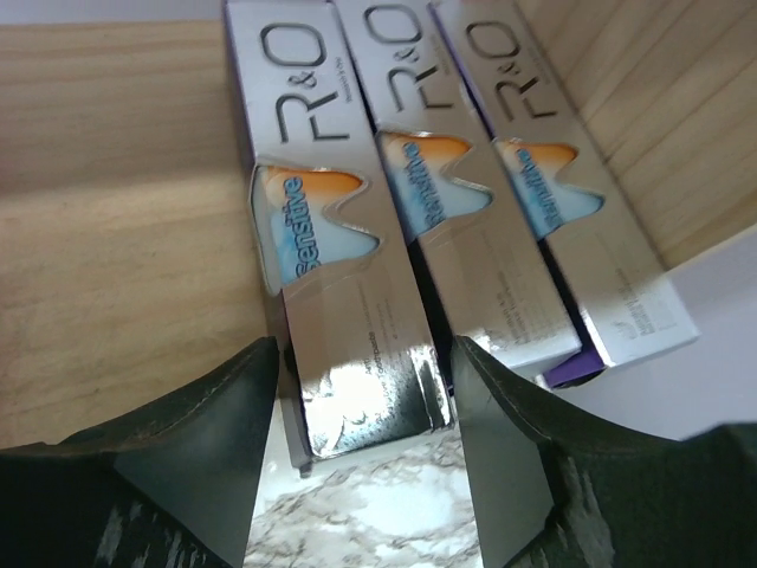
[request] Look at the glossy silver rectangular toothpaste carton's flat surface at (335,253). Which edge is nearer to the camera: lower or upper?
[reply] Lower
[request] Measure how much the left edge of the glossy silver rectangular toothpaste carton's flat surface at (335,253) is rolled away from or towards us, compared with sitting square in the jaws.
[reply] 13 degrees towards
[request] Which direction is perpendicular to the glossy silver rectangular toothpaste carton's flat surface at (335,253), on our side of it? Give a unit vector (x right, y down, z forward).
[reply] (0.21, -0.38, -0.90)
